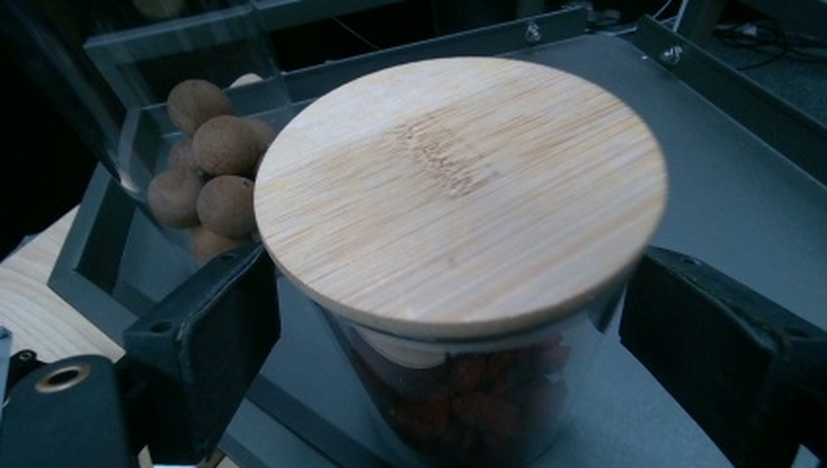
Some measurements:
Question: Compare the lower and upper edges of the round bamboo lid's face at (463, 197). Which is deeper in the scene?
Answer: upper

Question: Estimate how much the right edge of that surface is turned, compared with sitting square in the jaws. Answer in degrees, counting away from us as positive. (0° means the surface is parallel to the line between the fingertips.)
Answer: -7

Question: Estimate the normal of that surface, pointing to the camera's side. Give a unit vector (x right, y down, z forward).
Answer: [-0.10, -0.65, -0.75]

